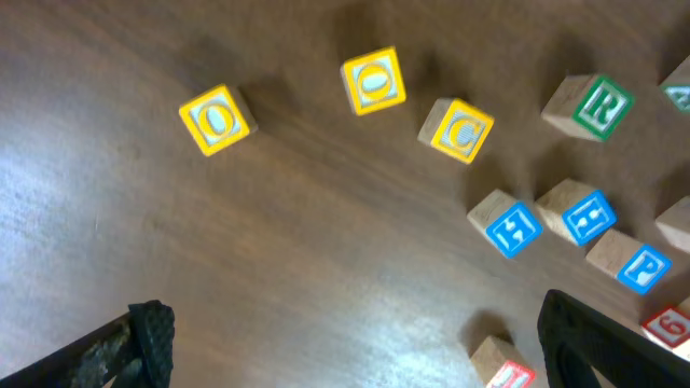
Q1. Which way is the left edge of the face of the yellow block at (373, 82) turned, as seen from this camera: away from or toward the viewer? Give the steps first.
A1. Normal (right, down, forward): x=0.08, y=0.29, z=-0.95
Result: toward

